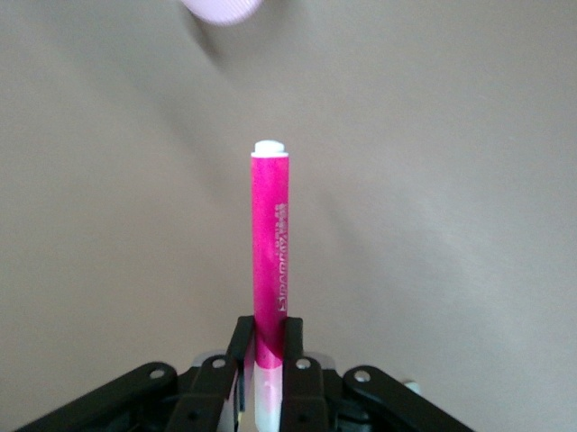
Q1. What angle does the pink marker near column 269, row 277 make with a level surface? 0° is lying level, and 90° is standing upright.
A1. 3 deg

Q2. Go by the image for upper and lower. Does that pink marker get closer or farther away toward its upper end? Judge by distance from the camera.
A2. closer

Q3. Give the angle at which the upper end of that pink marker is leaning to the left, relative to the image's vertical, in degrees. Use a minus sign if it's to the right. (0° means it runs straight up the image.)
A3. -1

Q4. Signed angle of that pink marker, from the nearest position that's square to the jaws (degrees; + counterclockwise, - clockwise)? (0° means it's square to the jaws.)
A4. -3

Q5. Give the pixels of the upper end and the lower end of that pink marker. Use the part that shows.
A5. column 271, row 140 and column 268, row 431

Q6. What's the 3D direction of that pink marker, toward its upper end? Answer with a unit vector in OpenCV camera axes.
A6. x=0.02, y=-0.96, z=-0.27

